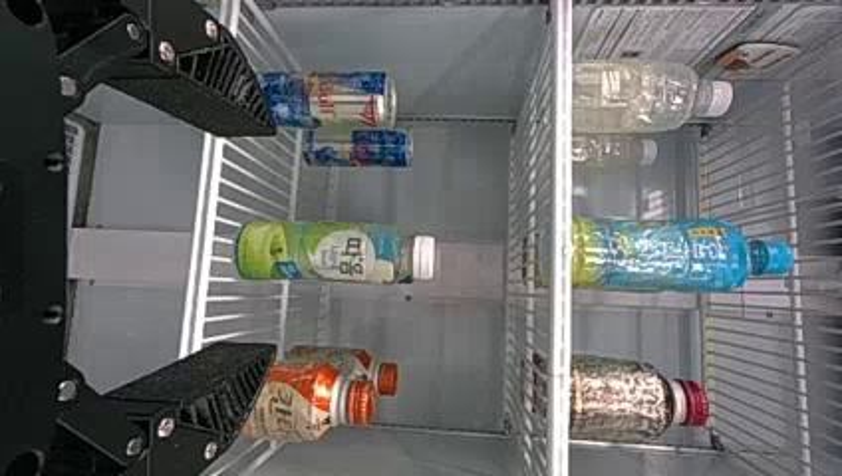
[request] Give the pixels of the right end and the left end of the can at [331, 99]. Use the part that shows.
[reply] [396, 98] and [264, 101]
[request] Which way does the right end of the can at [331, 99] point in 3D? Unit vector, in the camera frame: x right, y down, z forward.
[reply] [1.00, 0.00, -0.10]
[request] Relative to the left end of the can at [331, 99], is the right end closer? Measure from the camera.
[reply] Yes.
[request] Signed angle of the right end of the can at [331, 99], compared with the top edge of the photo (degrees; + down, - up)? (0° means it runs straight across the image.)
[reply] -2
